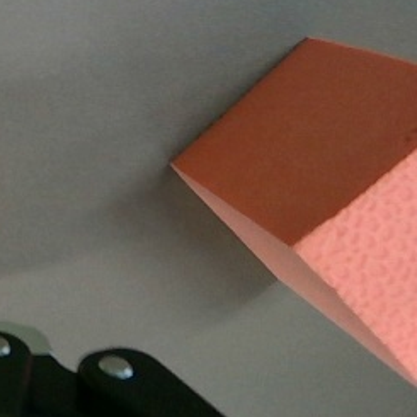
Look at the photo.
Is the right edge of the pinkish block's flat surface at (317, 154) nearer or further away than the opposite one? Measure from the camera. nearer
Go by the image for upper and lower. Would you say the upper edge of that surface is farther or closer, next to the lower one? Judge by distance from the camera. farther
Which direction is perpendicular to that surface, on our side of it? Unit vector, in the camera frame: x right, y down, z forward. x=-0.51, y=-0.62, z=-0.60
